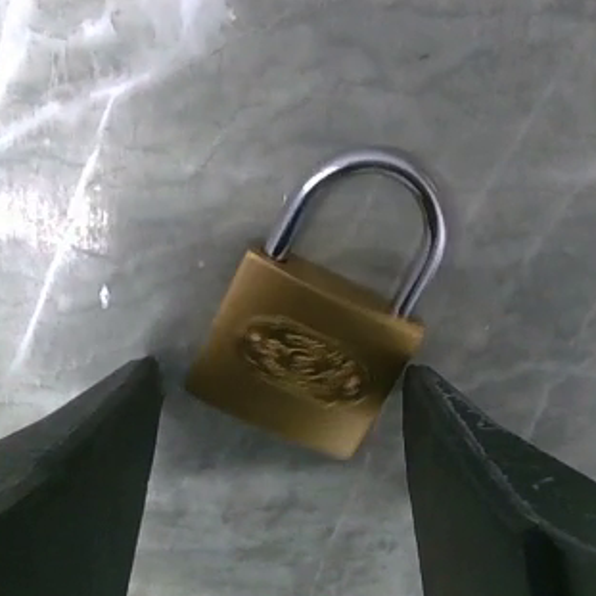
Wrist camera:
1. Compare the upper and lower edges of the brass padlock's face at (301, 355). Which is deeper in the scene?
Lower.
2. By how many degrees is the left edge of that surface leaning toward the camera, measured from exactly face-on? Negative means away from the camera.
2
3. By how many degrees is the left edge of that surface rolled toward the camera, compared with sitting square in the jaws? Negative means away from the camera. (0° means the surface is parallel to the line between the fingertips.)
3
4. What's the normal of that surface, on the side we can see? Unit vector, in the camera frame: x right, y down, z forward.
(0.03, 0.43, -0.90)
